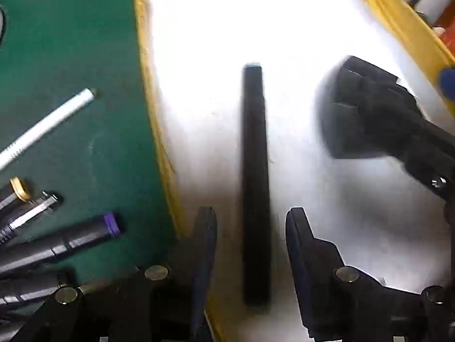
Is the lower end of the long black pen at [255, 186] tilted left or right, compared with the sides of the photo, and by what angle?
2° right
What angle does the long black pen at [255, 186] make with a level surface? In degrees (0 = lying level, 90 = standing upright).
2°
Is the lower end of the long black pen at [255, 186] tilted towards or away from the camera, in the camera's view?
towards the camera
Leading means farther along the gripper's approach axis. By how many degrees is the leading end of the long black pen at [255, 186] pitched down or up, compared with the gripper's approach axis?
47° up
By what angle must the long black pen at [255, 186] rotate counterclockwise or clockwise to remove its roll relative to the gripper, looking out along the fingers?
turn it 2° clockwise
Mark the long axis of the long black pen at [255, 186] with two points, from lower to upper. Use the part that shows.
[258, 308] and [251, 64]
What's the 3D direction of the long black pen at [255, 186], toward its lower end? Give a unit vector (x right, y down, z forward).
(-0.01, 0.93, -0.36)
